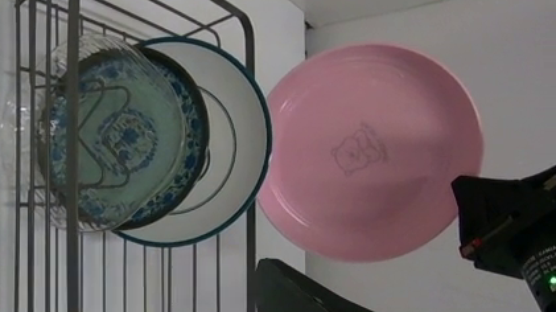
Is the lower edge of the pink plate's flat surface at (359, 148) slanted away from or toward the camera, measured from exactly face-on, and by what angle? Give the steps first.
Normal (right, down, forward): [0.05, 0.09, -0.99]
Result: Away by 5°.

